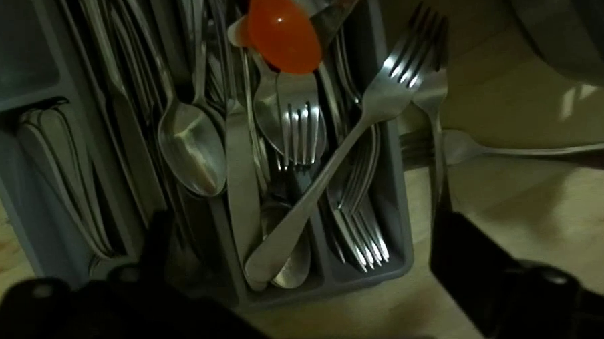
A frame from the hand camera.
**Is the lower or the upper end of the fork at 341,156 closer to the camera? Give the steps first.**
Ends: upper 442,16; lower 251,279
Axis, lower to upper (right, down, forward): [0.55, -0.80, -0.23]
Result: The upper end.

